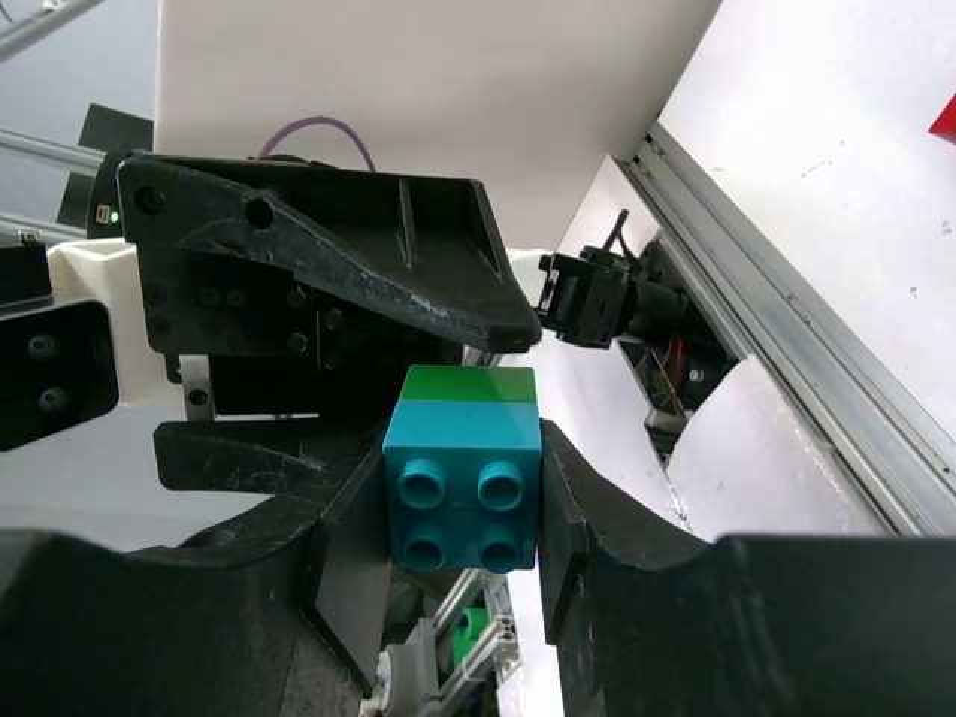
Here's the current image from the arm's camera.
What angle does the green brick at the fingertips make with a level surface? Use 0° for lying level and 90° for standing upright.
66 deg
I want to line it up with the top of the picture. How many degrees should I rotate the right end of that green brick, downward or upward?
turn it upward by 1 deg
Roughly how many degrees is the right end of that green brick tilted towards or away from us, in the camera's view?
towards us by 4 deg
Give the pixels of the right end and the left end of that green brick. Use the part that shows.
[535, 386] and [401, 382]
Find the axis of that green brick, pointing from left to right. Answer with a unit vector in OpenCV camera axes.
x=1.00, y=0.02, z=-0.05
